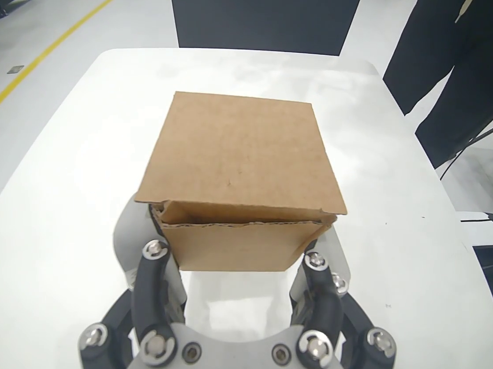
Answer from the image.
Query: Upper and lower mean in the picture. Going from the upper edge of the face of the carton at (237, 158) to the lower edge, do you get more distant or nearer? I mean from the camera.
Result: nearer
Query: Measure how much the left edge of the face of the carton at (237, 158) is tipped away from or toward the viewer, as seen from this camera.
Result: 6° toward
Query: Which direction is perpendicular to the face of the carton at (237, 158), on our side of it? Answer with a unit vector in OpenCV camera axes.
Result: [0.11, -0.62, -0.78]
